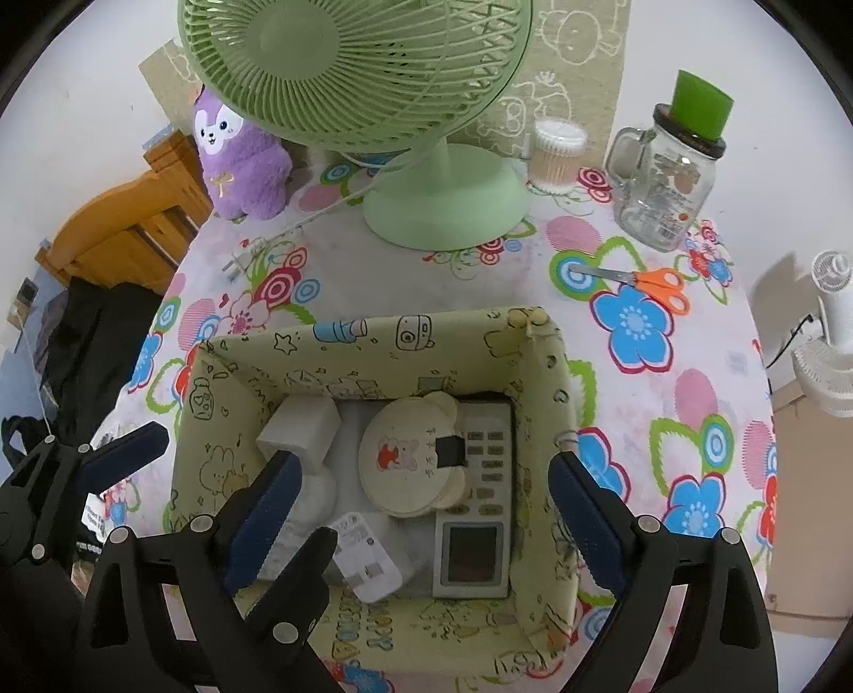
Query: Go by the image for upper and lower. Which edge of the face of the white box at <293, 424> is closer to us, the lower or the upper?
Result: Lower.
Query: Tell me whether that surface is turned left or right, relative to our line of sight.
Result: Left.
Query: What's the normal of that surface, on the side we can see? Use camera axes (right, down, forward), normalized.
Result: x=-0.08, y=-0.82, z=-0.56
